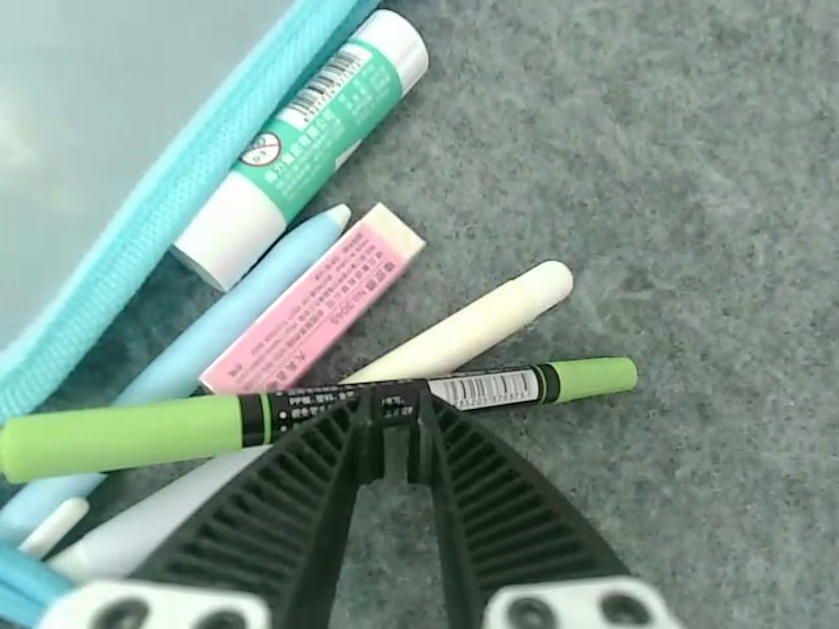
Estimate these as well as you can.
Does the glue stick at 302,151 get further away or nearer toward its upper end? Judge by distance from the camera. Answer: further away
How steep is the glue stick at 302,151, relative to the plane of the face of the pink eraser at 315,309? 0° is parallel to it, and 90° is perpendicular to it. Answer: 0 degrees
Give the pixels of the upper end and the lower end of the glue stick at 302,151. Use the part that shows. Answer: 413,26 and 193,271
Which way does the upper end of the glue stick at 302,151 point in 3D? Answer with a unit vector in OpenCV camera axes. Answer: x=0.56, y=-0.78, z=0.29
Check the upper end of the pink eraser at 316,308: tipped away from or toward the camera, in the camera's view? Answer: away
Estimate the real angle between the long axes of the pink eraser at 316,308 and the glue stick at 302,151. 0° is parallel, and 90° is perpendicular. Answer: 6 degrees
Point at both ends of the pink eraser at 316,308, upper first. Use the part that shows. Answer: 403,219 and 224,403
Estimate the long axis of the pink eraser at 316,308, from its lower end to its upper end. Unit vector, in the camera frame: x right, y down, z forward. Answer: x=0.64, y=-0.71, z=0.29
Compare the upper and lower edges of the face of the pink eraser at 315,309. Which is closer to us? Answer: lower
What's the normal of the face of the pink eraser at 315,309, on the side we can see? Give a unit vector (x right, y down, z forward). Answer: x=0.23, y=-0.19, z=-0.95
